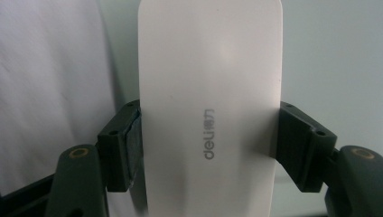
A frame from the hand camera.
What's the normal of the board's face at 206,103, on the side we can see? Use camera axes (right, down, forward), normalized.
(0.01, 0.13, -0.99)
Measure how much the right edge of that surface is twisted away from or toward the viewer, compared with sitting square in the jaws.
0 degrees
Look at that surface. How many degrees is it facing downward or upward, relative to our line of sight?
6 degrees down
